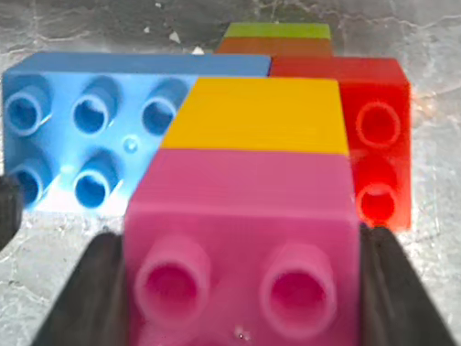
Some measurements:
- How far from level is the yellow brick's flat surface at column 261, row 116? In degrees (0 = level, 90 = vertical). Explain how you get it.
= Normal (right, down, forward): x=-0.01, y=-0.91, z=-0.41
Up: x=-0.14, y=0.39, z=-0.91
Result: 89 deg
